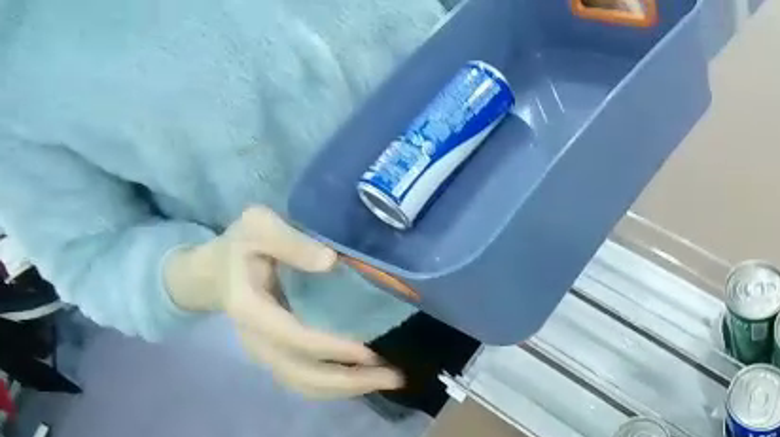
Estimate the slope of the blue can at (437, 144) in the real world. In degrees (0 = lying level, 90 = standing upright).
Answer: 1°.
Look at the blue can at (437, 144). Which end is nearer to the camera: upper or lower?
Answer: Lower.
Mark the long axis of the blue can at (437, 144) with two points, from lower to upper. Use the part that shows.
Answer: (377, 217) and (501, 74)
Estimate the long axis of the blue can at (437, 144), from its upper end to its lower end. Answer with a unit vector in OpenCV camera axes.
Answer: x=-0.60, y=0.77, z=-0.20
